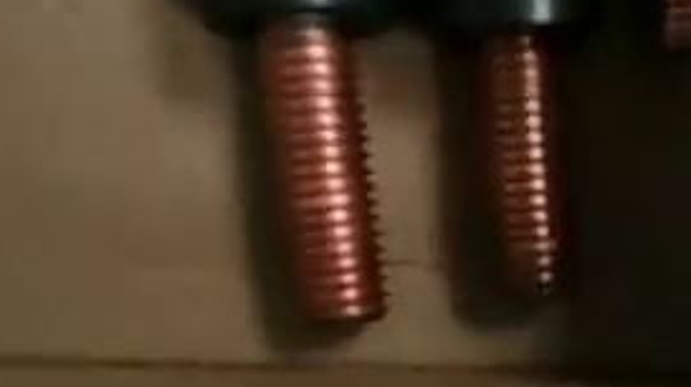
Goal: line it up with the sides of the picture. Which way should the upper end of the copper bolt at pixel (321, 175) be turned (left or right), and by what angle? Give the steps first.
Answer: Ends: upper (301, 19); lower (340, 322)
Result: Turn it 7° right
